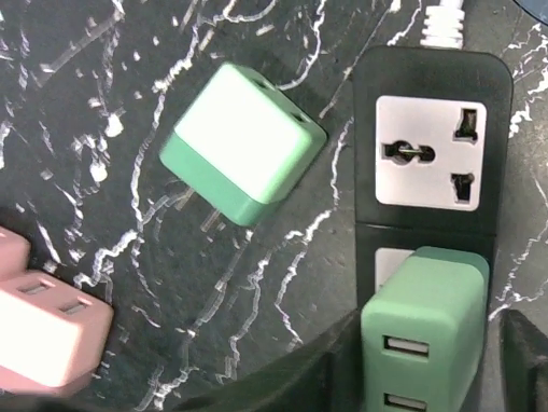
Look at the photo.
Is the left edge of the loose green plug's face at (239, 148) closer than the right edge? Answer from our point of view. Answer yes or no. No
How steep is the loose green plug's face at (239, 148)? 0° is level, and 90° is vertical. 6 degrees
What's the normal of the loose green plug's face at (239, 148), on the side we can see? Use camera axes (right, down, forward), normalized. x=-0.33, y=0.11, z=-0.94
